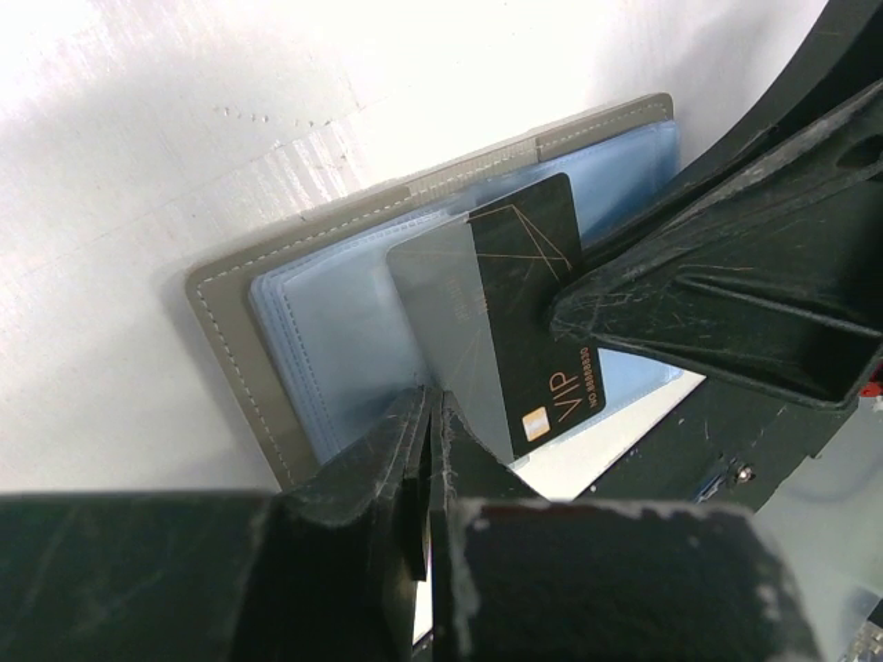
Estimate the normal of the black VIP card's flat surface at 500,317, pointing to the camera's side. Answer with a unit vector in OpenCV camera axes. [0.40, 0.36, -0.84]
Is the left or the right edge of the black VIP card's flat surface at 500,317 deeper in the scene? The right edge.
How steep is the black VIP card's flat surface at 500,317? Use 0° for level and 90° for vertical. 7 degrees.
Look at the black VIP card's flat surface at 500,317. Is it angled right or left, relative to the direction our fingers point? Right.
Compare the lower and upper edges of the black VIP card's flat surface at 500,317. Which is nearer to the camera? The upper edge.
